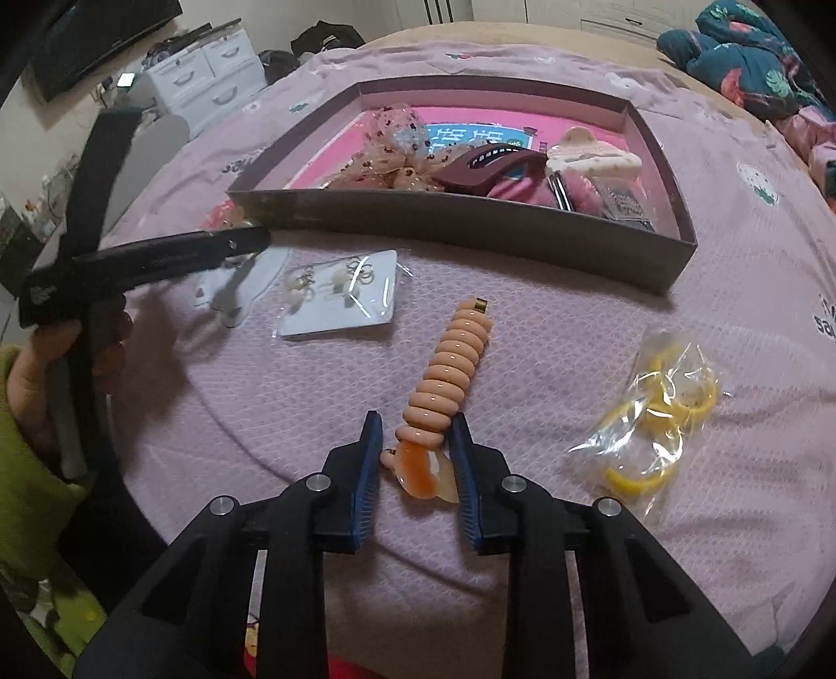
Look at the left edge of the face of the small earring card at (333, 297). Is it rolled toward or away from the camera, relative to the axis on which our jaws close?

away

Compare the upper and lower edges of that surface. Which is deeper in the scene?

upper

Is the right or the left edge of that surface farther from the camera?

left

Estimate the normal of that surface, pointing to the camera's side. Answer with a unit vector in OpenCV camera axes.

(-0.32, -0.27, -0.91)

